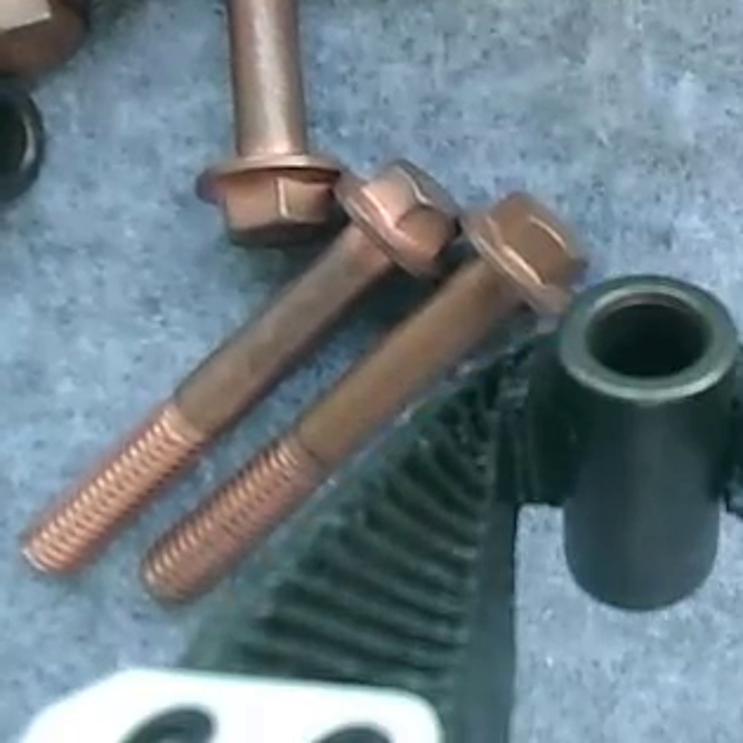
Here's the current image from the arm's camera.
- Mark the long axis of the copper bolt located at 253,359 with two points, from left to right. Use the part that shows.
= 37,568 and 437,184
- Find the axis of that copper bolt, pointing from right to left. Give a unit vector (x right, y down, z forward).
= [-0.66, 0.66, 0.36]
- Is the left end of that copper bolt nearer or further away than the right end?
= further away
